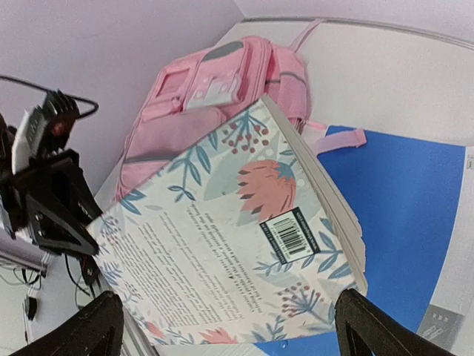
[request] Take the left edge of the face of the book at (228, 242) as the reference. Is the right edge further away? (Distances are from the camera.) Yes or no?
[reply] no
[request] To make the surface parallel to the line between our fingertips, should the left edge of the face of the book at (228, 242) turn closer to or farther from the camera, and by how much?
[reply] turn it closer to the camera by 22°
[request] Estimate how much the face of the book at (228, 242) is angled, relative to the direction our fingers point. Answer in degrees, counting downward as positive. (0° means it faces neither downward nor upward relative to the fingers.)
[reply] -11
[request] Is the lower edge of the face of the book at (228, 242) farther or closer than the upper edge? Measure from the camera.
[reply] farther
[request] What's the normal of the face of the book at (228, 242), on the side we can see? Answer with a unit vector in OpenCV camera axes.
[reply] (-0.36, 0.24, -0.90)
